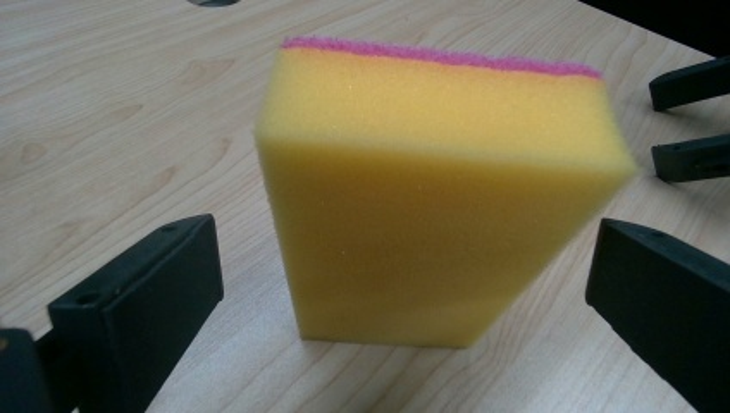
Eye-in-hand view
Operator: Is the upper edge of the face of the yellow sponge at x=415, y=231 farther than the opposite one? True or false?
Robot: false
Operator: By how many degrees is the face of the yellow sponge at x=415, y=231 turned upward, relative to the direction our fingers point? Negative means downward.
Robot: -35
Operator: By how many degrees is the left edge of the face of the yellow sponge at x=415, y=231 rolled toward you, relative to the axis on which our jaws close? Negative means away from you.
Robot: -3
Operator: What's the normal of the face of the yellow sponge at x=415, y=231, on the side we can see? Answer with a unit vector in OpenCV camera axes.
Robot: [-0.05, 0.79, -0.61]
